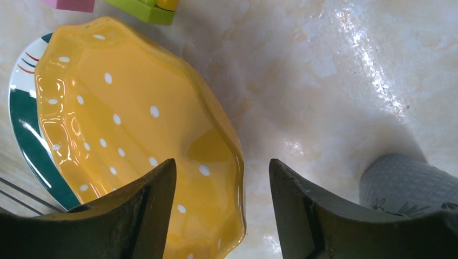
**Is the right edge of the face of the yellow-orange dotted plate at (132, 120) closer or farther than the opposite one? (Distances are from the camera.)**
Closer.

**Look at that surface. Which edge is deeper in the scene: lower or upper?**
The lower edge.

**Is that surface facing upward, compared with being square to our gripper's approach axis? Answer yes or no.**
Yes.

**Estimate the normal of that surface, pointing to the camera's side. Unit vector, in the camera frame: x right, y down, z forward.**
(-0.38, 0.29, -0.88)

